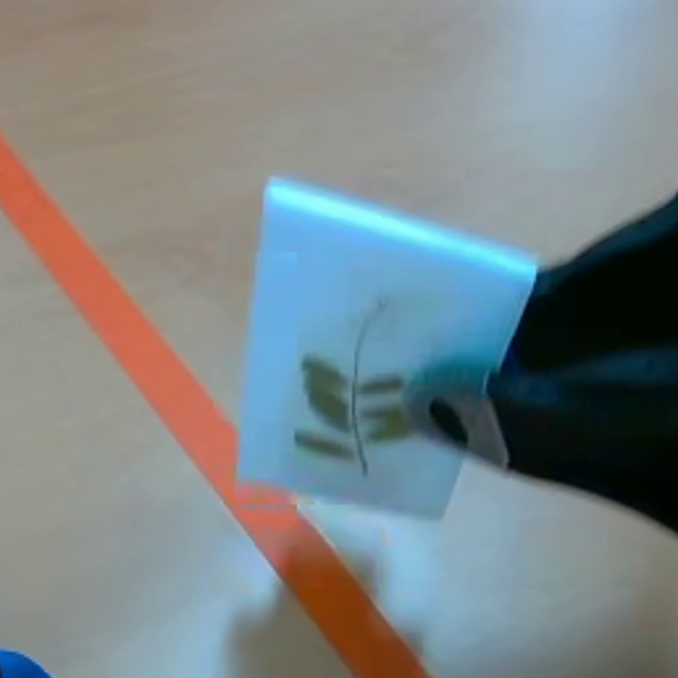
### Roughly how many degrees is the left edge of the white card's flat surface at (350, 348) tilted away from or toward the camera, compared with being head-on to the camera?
11 deg away from the camera

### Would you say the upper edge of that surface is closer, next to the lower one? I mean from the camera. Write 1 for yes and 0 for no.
1

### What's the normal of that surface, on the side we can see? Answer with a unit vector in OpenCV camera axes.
(-0.17, 0.52, -0.84)

